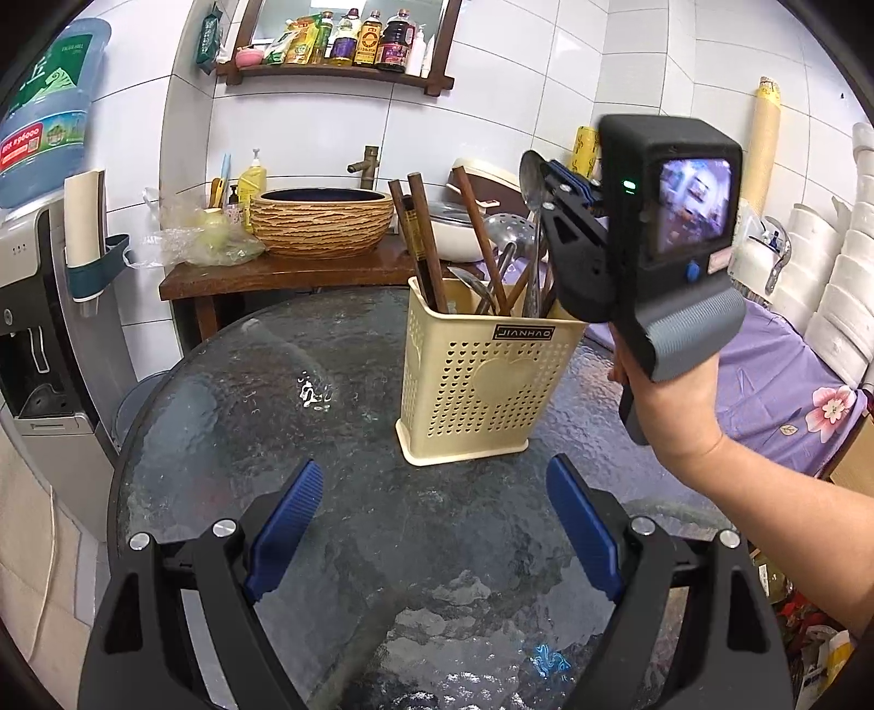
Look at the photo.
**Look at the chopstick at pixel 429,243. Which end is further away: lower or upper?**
The lower end

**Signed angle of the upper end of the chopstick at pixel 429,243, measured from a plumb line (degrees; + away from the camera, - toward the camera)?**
-5

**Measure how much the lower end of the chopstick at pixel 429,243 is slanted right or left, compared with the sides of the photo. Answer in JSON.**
{"direction": "right", "degrees": 13}

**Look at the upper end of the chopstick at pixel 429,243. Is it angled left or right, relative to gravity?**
Left

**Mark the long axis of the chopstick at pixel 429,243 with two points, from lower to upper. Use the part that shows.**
444,313 and 413,173

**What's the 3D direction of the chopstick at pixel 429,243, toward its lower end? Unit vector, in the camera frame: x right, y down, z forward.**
[0.19, 0.79, 0.58]

